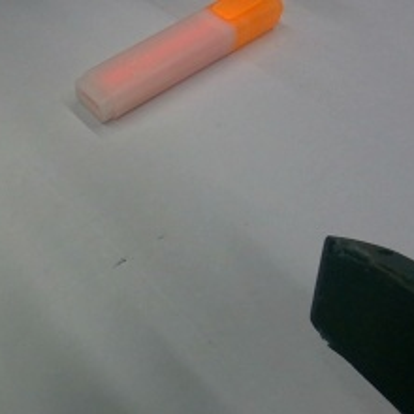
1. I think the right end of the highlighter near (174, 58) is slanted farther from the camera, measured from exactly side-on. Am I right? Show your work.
Ends: right (284, 6); left (80, 103)
Axis, left to right (right, down, forward): x=0.75, y=-0.46, z=0.47
Result: Yes
